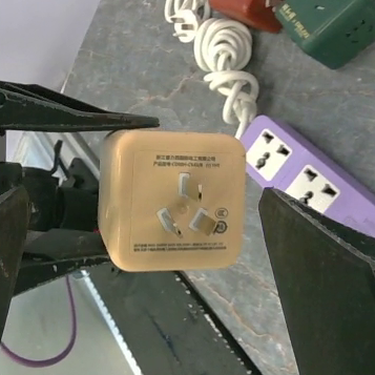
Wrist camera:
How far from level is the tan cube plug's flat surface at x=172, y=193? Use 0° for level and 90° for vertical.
60 degrees
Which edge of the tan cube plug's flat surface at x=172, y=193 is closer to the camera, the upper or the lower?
the upper edge
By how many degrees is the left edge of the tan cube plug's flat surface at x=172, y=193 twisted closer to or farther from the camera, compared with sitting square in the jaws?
10 degrees closer to the camera
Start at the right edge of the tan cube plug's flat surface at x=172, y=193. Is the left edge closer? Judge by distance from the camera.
yes
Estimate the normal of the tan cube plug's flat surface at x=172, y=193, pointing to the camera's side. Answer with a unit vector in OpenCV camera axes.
(0.26, 0.15, -0.95)
